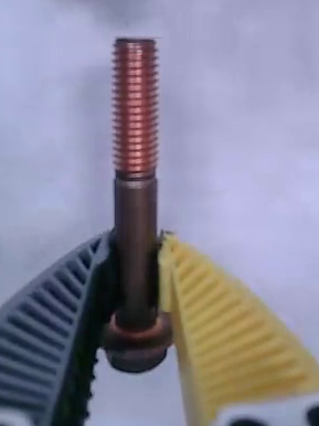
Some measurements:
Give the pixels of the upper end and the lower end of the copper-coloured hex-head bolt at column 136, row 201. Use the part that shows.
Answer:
column 132, row 39 and column 141, row 372
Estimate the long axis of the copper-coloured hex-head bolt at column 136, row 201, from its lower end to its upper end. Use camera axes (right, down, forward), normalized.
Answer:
x=-0.01, y=-0.93, z=-0.37
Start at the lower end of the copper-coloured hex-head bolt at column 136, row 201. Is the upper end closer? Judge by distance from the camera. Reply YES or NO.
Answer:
YES
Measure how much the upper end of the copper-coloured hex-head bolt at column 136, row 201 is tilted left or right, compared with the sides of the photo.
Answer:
2 deg left
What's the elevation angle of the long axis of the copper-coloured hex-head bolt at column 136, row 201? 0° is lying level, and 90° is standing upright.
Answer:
6 deg
